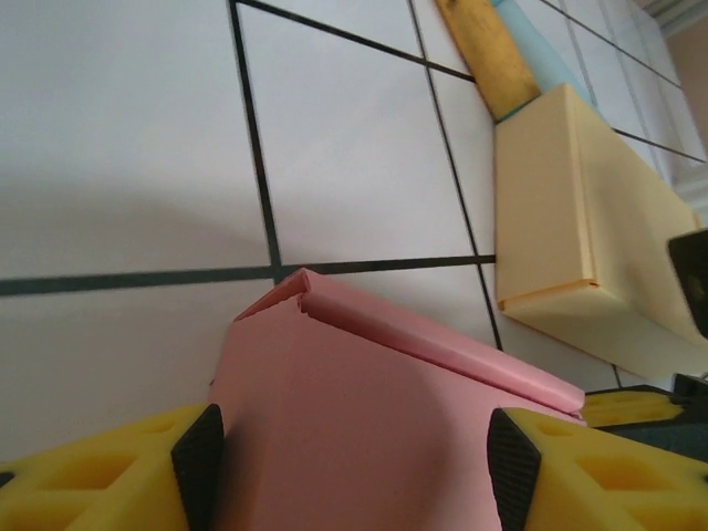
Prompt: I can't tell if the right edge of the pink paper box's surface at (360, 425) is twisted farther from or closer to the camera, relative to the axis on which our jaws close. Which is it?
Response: Farther.

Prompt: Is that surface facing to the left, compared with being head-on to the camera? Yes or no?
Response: No.

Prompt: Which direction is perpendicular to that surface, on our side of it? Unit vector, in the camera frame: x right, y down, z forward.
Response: x=0.59, y=-0.27, z=-0.76

